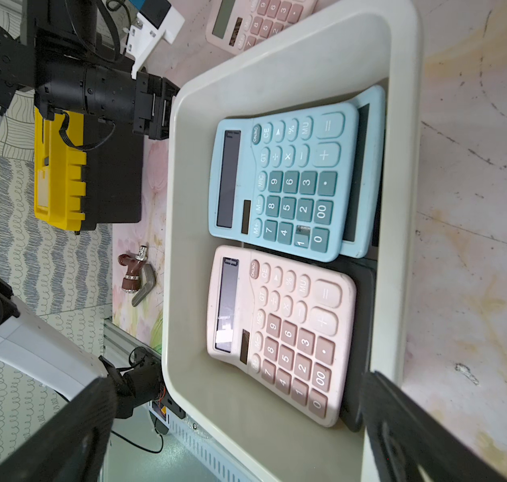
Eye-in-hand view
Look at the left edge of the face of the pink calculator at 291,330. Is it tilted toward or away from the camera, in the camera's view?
Away from the camera

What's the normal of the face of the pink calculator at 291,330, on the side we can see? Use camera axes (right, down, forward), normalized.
(-0.64, 0.02, -0.77)

